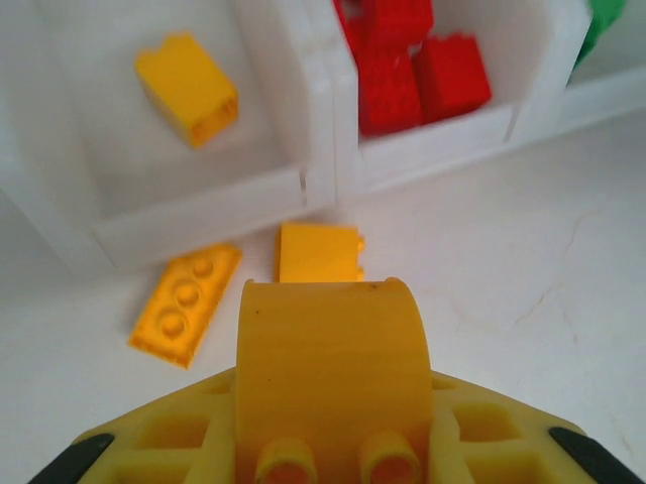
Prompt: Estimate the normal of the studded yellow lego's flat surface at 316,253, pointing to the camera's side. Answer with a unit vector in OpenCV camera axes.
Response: x=0.23, y=-0.13, z=-0.97

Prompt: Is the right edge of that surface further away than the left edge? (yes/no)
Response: Yes.

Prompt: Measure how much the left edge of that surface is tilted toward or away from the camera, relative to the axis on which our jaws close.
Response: 14 degrees toward the camera.

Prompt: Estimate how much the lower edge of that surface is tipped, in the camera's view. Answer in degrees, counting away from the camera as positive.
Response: -6

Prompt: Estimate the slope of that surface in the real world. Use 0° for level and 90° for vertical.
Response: 1 degree.

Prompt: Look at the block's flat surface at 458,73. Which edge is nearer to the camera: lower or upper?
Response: The lower edge.

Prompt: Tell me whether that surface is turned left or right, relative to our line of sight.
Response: Right.

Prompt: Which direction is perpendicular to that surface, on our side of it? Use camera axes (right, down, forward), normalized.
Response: x=0.11, y=-0.11, z=-0.99

